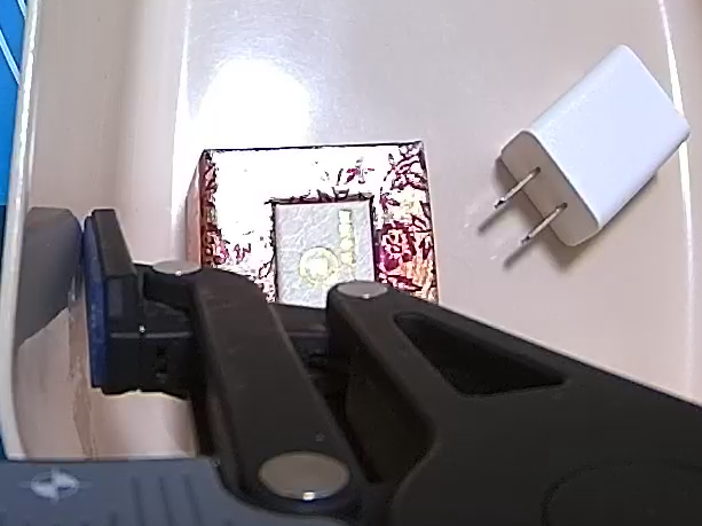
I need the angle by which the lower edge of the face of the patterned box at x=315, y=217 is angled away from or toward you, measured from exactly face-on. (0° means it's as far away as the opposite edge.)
Toward me by 13°
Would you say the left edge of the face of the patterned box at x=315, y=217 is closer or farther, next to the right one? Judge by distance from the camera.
Closer
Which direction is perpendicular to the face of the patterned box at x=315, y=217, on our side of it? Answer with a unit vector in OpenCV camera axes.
(0.22, -0.17, -0.96)
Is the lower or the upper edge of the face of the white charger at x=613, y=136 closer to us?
The lower edge
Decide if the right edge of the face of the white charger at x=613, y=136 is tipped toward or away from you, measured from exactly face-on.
Away from me
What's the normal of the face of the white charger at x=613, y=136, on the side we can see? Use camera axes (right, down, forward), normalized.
(0.20, -0.19, -0.96)
